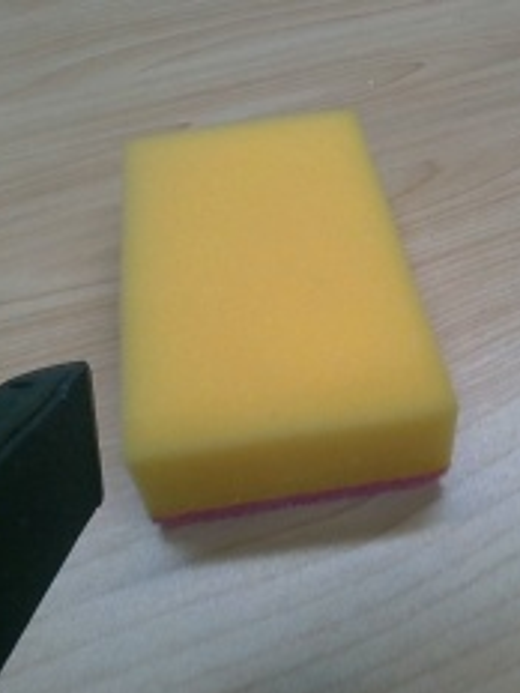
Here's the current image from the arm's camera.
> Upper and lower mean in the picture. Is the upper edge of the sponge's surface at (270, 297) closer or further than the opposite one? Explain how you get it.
Normal (right, down, forward): (-0.12, -0.61, -0.79)
Result: further
